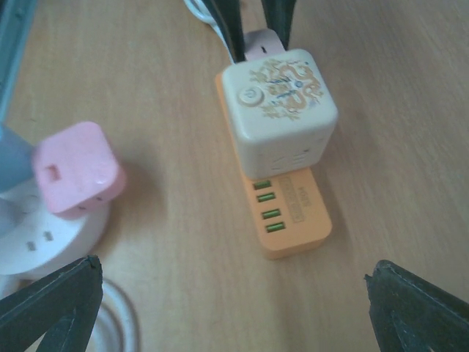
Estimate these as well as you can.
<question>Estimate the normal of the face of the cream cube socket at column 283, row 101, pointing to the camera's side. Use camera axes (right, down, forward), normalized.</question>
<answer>[-0.08, -0.36, -0.93]</answer>
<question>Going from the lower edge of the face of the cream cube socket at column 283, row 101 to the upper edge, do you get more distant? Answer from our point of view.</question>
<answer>yes</answer>
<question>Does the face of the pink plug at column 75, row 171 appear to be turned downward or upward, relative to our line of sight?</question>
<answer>up</answer>
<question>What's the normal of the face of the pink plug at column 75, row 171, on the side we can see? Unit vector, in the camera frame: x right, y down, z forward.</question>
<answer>[-0.07, -0.42, -0.91]</answer>
